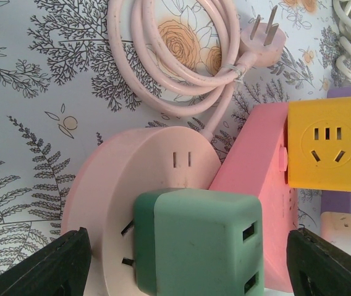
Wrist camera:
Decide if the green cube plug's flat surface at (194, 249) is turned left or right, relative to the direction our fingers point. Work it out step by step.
Normal (right, down, forward): x=-0.54, y=-0.01, z=-0.84
Fingers: x=0.04, y=-0.42, z=0.90
Result: Left
